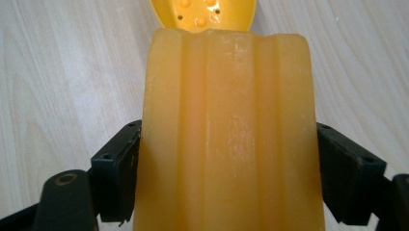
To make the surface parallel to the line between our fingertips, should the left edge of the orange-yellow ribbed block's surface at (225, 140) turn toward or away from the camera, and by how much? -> 0°
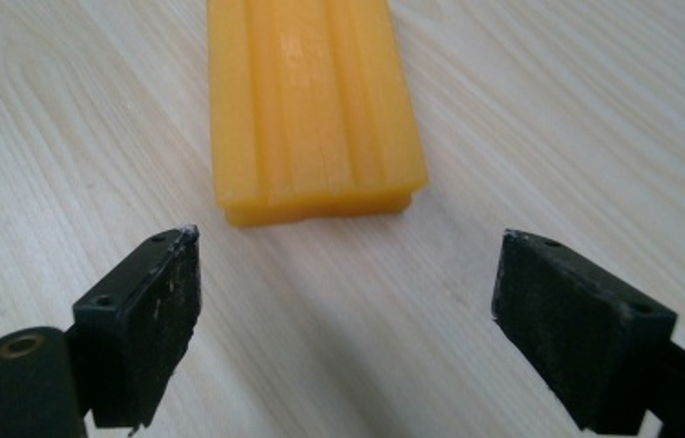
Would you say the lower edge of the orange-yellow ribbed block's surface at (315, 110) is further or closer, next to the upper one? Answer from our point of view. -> Closer
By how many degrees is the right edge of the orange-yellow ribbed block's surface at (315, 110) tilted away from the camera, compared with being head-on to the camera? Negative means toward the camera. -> 4
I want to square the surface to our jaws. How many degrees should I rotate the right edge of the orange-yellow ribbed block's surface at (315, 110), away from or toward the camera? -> Turn it toward the camera by 2°
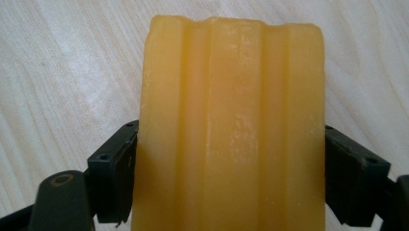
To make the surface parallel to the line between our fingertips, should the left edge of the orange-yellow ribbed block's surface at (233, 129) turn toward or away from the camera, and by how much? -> Turn it toward the camera by 1°
